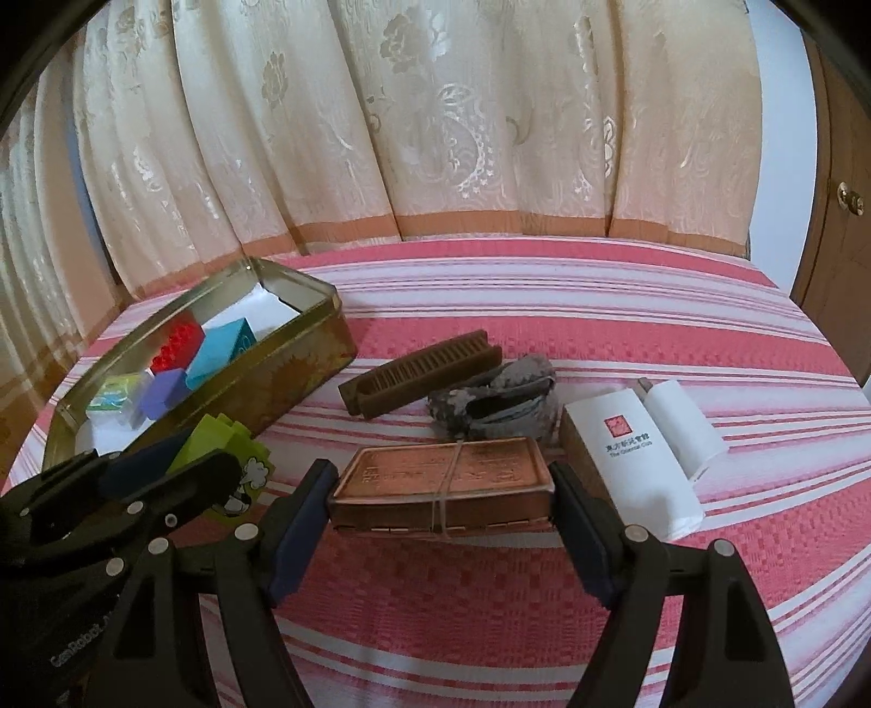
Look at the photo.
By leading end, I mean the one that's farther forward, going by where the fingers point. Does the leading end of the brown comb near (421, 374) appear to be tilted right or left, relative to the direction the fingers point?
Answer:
Right.
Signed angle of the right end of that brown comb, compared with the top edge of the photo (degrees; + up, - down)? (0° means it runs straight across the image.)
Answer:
23
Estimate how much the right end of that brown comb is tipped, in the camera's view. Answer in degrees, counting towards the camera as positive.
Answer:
-14
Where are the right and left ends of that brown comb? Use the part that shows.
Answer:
(498, 341) and (345, 407)
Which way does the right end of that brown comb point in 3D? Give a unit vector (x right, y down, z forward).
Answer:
(0.89, -0.36, 0.28)
